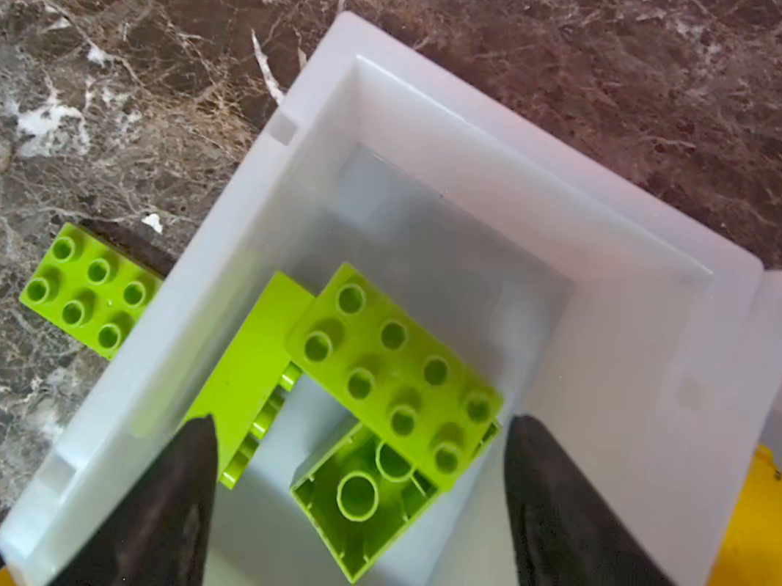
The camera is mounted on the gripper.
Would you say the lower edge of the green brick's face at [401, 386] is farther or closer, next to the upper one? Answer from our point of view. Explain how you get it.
Normal (right, down, forward): (0.13, 0.08, -0.99)
Result: Farther
